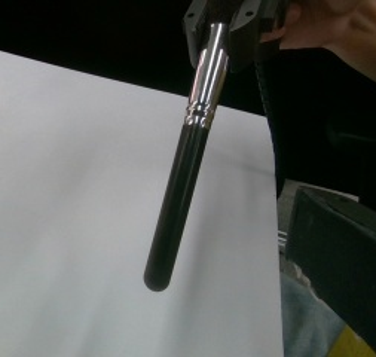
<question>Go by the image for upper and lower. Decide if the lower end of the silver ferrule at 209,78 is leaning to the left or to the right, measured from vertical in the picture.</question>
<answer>to the left</answer>
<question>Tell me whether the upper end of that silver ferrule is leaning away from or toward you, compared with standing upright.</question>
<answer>away from me</answer>
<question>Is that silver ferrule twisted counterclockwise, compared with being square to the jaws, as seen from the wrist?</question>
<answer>nope</answer>
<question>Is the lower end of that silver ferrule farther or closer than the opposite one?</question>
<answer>closer</answer>
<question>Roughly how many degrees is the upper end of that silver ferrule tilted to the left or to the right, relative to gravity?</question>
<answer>to the left by 4 degrees</answer>
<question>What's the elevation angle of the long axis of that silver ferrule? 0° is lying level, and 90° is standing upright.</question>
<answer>51 degrees</answer>
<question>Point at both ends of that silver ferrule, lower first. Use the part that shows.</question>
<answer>196,126 and 222,24</answer>
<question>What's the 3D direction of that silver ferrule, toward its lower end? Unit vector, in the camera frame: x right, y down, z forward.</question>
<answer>(-0.24, 0.97, -0.11)</answer>
